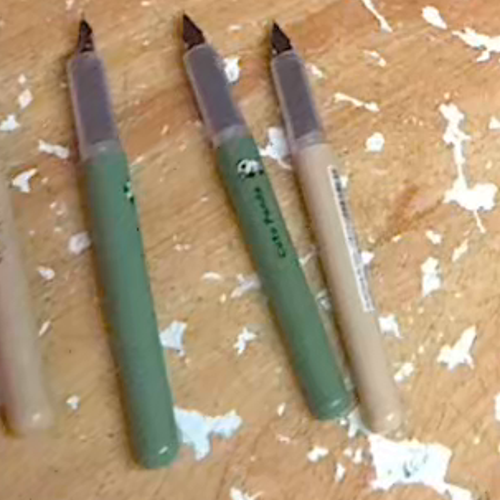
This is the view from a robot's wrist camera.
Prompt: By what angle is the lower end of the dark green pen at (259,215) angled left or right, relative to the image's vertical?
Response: right by 21 degrees

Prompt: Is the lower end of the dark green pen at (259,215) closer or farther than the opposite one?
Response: closer

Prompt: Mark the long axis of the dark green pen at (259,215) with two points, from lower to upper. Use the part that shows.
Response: (337,417) and (183,18)

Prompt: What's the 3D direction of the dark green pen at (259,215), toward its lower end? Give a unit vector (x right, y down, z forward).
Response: x=0.37, y=0.88, z=-0.29

